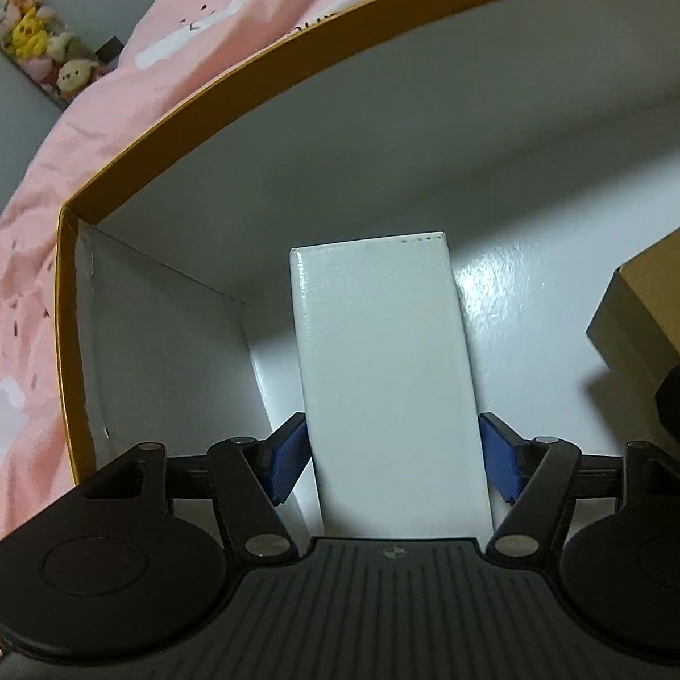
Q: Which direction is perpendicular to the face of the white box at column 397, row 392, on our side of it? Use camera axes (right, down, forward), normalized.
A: [-0.12, -0.17, -0.98]
